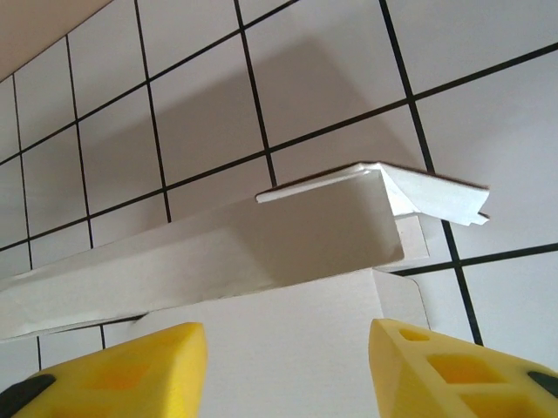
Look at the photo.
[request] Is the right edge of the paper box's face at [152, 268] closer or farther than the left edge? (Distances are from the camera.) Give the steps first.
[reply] Normal (right, down, forward): [-0.45, -0.06, -0.89]
Result: Closer.
